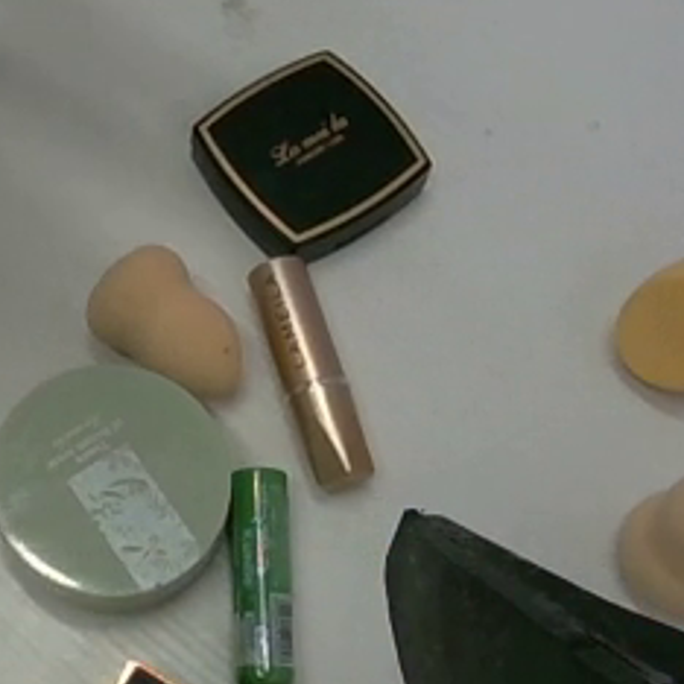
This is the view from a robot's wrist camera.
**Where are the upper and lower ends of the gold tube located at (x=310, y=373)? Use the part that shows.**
(x=269, y=258) and (x=351, y=489)

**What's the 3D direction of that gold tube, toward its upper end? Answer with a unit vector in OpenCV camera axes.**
(-0.32, -0.88, 0.35)

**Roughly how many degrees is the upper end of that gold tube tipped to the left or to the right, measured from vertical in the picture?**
Left by 19°

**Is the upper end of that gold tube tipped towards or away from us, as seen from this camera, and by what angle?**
Away by 20°

